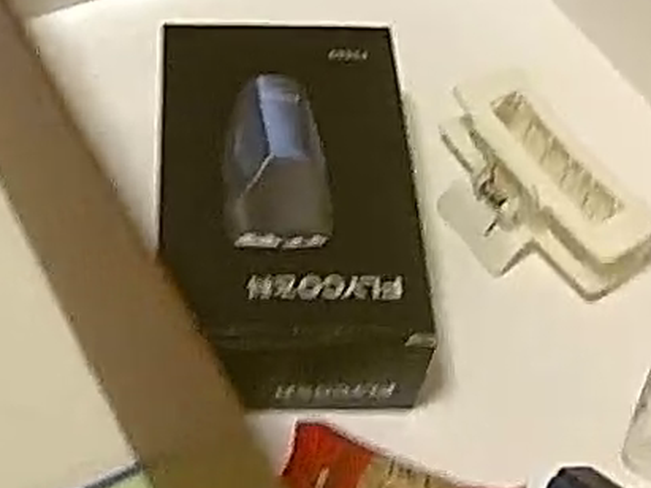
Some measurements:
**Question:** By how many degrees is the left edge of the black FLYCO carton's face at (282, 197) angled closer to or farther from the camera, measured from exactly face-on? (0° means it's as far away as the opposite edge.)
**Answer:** closer to the camera by 7°

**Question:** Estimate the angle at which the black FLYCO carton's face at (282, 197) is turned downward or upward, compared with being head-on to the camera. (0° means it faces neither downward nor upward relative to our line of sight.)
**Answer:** upward by 40°

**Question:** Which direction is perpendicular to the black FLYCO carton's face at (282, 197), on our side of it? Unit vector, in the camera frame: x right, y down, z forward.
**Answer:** (0.12, -0.60, -0.79)

